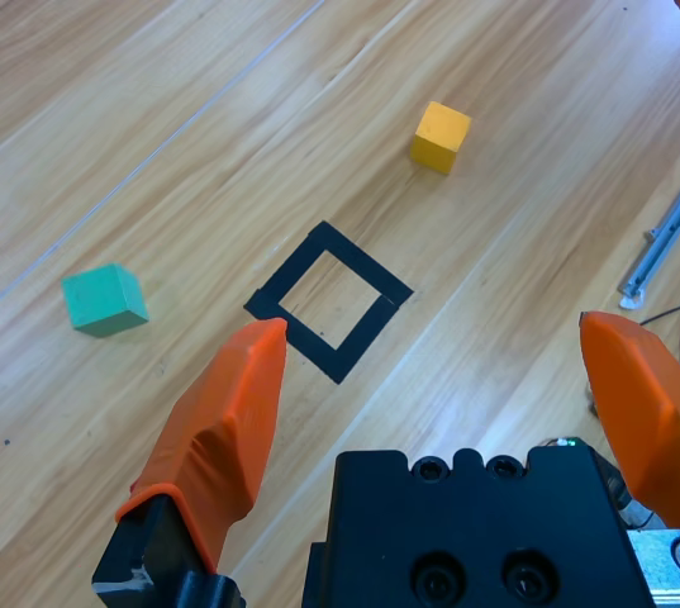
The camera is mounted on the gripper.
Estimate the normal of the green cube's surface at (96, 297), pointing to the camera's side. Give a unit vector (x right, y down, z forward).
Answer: x=-0.02, y=-0.24, z=-0.97
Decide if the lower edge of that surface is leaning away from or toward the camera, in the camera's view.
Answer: toward the camera
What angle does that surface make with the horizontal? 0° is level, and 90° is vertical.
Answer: 0°
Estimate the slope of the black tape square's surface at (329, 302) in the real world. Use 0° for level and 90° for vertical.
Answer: 0°
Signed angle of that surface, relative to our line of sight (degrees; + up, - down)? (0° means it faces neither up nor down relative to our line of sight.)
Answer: 14
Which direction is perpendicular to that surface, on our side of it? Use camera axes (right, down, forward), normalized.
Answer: x=-0.03, y=-0.24, z=-0.97
